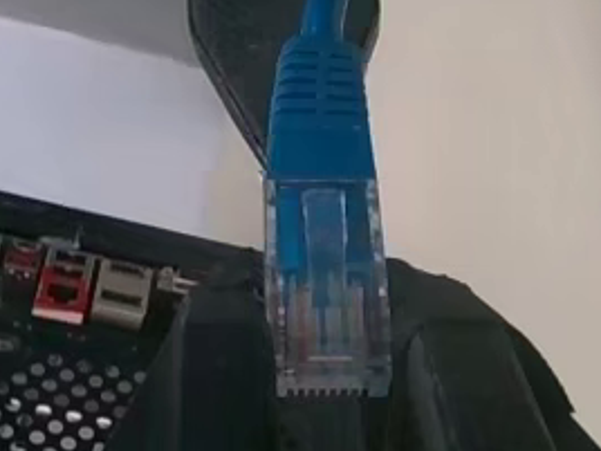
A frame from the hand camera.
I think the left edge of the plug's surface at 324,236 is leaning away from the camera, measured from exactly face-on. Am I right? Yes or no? no
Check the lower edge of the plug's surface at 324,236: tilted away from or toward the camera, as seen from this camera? toward
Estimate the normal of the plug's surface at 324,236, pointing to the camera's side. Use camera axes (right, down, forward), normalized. [0.12, -0.43, -0.89]
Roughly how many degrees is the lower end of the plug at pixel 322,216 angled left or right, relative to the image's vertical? 4° right
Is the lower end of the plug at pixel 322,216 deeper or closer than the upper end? closer
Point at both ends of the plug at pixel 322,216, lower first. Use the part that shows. 334,398 and 310,36
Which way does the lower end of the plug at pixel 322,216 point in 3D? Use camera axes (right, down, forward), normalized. [0.05, 0.91, -0.42]
